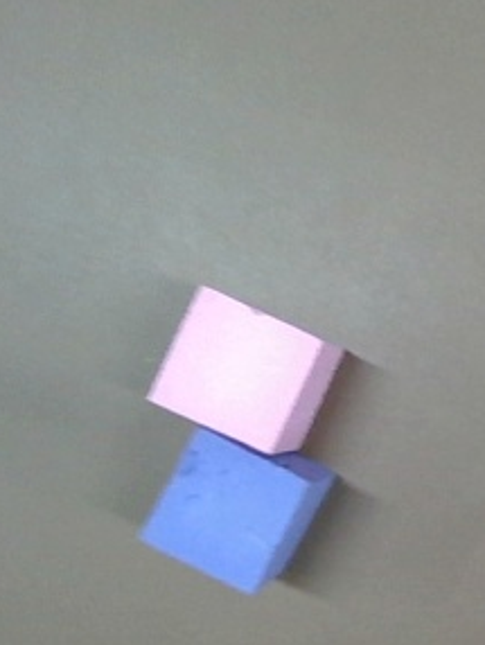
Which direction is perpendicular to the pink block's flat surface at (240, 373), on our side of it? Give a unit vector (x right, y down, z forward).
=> x=-0.28, y=-0.11, z=-0.95
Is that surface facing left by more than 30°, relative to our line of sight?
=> Nope.
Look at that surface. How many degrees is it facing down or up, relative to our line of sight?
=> Up by 3°.
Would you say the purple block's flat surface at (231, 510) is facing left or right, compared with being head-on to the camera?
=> Left.
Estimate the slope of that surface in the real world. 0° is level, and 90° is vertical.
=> 1°.
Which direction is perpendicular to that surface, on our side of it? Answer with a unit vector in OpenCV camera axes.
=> x=-0.29, y=-0.08, z=-0.95
